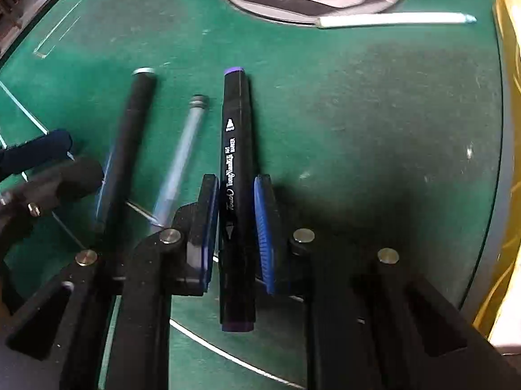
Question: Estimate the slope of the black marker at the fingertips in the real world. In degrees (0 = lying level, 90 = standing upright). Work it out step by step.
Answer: Ends: upper (239, 68); lower (237, 332)
Axis, lower to upper (right, down, forward): [-0.04, -0.92, 0.40]
Up: [-0.15, -0.24, -0.96]
Result: 9°

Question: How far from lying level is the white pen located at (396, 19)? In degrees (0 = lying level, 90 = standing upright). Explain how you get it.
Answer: Ends: right (476, 19); left (315, 24)
Axis, left to right (right, down, forward): [0.99, -0.05, -0.13]
Up: [-0.15, -0.24, -0.96]
Result: 0°

